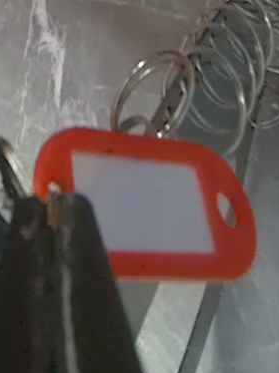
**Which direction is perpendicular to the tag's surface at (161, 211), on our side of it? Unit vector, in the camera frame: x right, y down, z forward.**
x=0.61, y=-0.07, z=-0.79

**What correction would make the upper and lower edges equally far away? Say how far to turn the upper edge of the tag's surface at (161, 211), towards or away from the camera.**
Turn it towards the camera by 4°.

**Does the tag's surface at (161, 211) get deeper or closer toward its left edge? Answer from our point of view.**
Closer.

